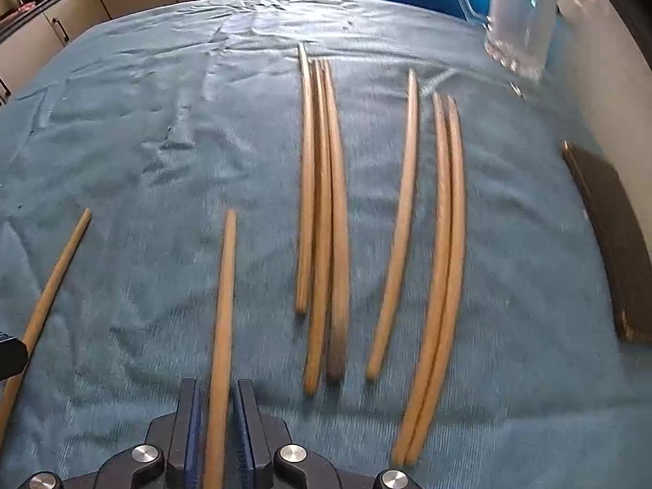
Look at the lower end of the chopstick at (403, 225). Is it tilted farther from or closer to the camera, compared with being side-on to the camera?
closer to the camera
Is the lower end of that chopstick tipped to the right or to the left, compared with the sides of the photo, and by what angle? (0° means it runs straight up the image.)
to the left by 8°
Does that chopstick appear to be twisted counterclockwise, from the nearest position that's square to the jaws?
no
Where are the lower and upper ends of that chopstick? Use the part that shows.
(368, 379) and (411, 69)
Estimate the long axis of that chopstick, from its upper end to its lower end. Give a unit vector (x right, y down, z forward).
[-0.27, 0.81, -0.53]
